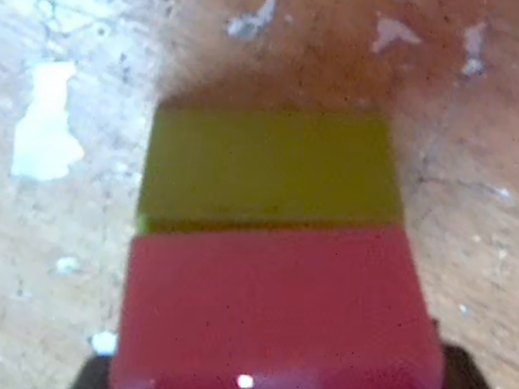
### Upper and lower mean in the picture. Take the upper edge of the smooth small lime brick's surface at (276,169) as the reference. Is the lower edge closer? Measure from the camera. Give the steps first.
Normal (right, down, forward): [-0.01, -0.76, -0.65]
Result: yes

